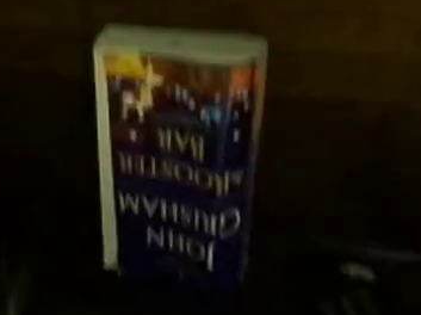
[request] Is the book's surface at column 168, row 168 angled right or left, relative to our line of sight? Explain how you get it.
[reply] Normal (right, down, forward): x=-0.25, y=0.54, z=-0.81
Result: Left
